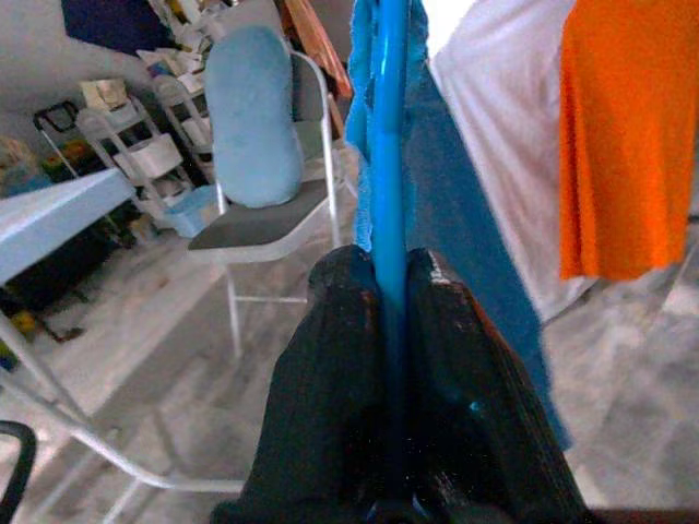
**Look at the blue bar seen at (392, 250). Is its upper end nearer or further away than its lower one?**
Further away

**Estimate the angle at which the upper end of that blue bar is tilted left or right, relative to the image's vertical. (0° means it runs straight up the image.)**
2 deg left

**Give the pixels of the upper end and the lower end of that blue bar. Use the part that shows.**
(384, 0) and (399, 498)

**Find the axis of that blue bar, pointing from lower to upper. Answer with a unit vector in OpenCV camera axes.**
x=0.00, y=-0.96, z=0.29

